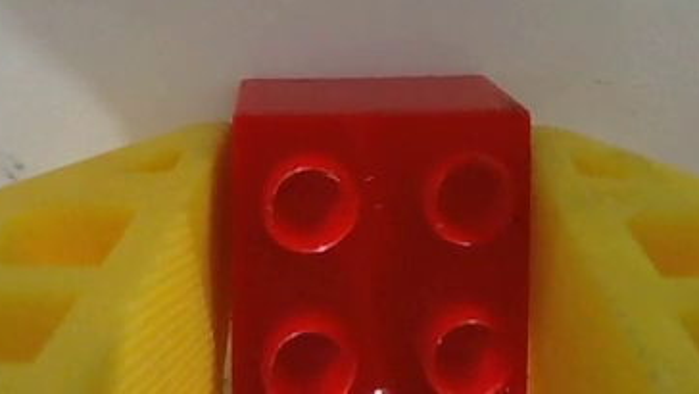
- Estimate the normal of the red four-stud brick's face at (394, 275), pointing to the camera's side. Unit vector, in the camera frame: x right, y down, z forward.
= (0.03, 0.34, -0.94)
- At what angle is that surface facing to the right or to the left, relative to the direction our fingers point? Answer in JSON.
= {"direction": "right", "degrees": 5}
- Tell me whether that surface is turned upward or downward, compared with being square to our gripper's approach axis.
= up
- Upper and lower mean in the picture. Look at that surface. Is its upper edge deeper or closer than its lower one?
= closer
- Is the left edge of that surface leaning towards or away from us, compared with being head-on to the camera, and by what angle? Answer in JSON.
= {"direction": "towards", "degrees": 6}
